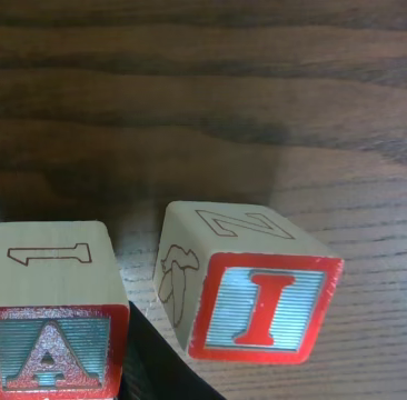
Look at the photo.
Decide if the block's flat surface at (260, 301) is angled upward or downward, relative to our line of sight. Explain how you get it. Normal (right, down, forward): x=0.35, y=0.33, z=-0.88
Result: down
